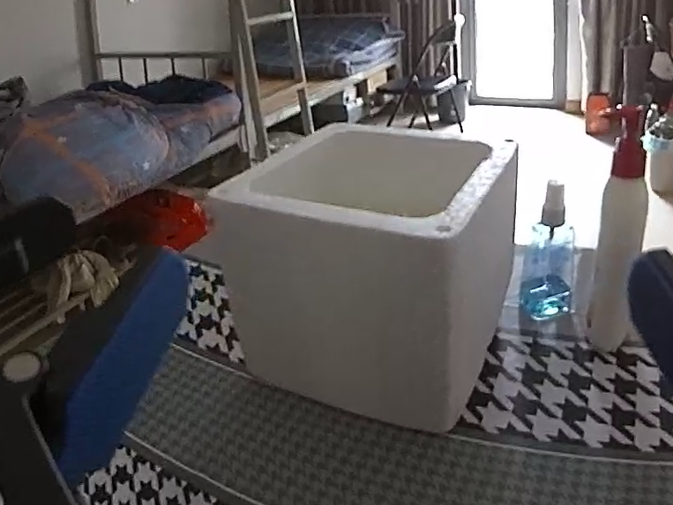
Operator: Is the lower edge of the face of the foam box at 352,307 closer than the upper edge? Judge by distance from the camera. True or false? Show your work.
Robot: Normal (right, down, forward): (-0.47, 0.48, -0.74)
Result: false
